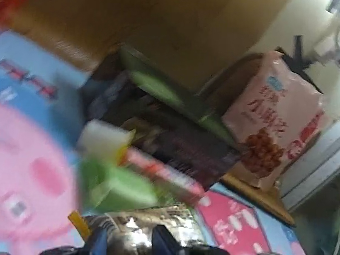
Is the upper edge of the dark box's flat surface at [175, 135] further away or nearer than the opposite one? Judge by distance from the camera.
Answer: nearer
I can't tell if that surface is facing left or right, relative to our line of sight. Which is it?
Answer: right
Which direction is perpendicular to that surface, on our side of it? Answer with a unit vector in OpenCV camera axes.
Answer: (0.30, 0.56, -0.77)
